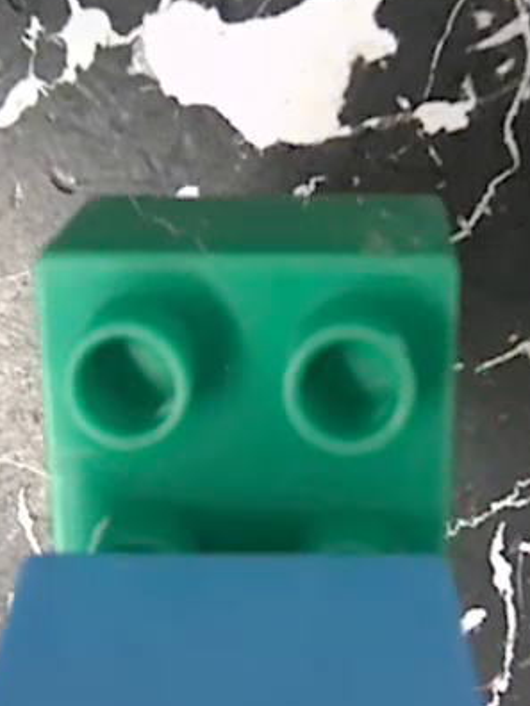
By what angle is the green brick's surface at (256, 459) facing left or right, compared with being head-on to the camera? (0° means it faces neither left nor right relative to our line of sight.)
0°
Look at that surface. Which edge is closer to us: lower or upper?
Upper
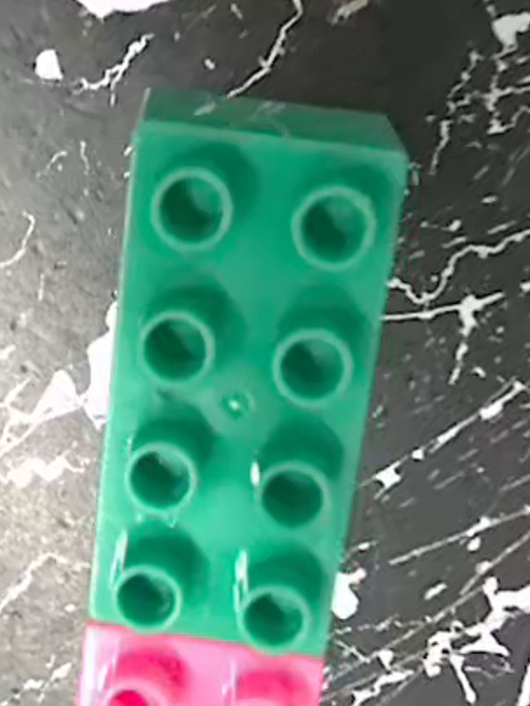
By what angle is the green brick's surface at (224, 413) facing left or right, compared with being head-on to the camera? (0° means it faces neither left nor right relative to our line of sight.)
Left by 3°
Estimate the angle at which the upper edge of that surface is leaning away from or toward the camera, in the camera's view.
Toward by 24°
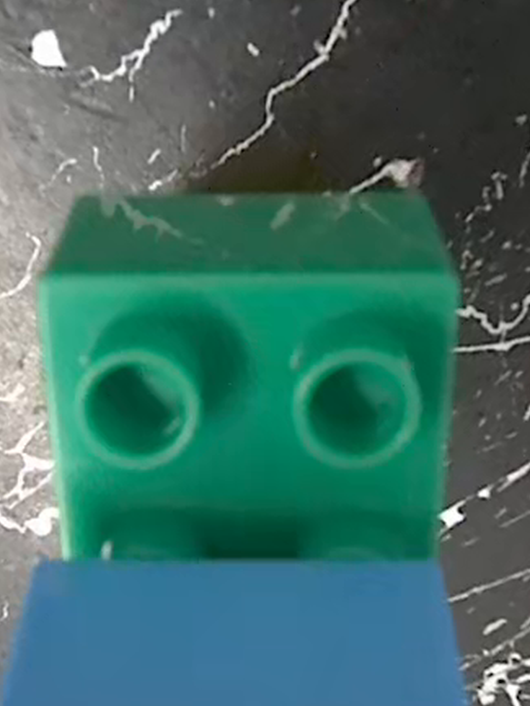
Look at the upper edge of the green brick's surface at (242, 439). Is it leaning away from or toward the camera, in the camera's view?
Toward
